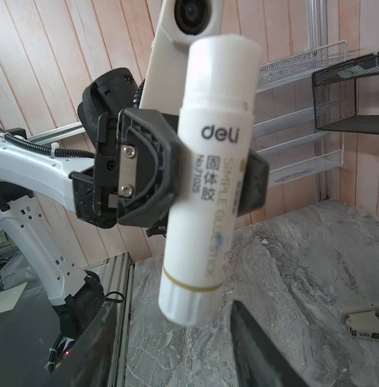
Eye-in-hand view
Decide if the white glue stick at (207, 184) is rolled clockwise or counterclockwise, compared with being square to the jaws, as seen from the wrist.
clockwise
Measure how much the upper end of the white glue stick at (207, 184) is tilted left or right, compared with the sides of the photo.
9 degrees right
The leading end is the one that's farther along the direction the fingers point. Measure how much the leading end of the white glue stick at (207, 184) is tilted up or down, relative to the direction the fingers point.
75 degrees up
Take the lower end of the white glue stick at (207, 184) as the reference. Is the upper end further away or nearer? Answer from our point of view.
nearer
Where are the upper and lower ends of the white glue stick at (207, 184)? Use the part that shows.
(231, 34) and (184, 326)
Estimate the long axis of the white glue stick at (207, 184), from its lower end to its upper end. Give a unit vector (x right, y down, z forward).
[0.15, -0.97, -0.20]
